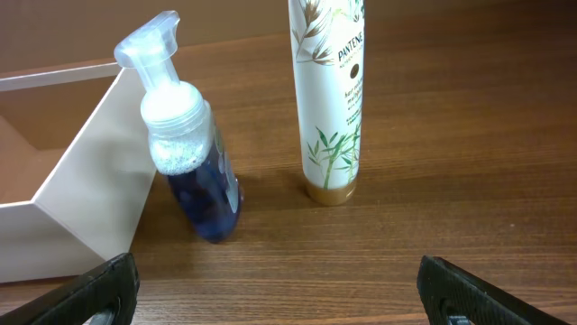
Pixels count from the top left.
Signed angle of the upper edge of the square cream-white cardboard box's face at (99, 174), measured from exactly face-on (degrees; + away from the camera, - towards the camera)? 9
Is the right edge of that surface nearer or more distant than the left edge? more distant
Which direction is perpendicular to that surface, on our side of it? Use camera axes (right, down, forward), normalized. x=0.99, y=-0.11, z=-0.04
